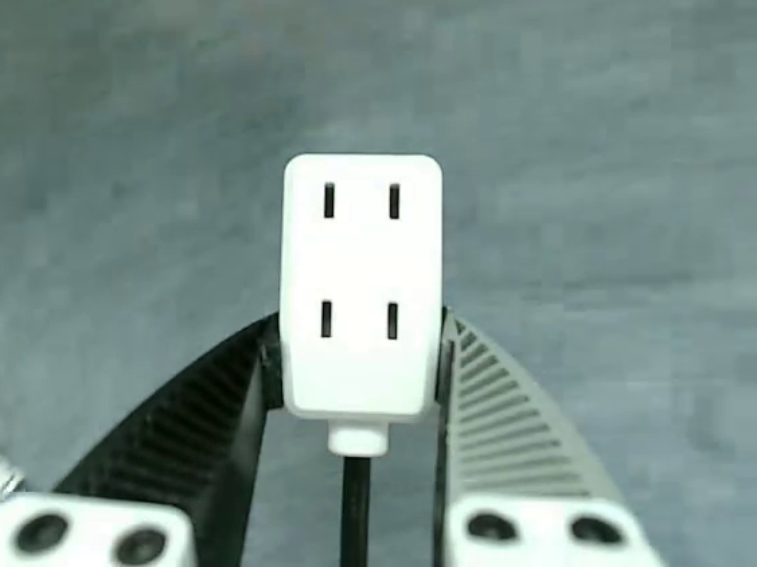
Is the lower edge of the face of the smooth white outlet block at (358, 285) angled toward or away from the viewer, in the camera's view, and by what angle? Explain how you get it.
Normal (right, down, forward): (0.01, 0.07, -1.00)
Result: 4° away from the viewer
